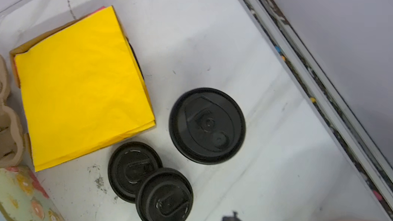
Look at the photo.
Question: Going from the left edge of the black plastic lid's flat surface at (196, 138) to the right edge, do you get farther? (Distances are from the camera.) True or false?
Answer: true

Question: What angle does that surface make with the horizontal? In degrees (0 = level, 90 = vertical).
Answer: 2°

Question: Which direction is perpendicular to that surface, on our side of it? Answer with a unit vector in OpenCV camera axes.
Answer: x=0.17, y=-0.12, z=-0.98

